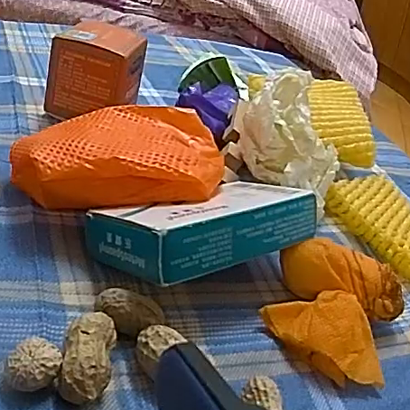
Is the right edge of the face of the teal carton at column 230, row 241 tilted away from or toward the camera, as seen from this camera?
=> Away.
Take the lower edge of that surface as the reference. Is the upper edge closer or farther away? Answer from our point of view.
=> Closer.
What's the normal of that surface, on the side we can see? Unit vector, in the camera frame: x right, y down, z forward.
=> [0.68, 0.12, -0.73]
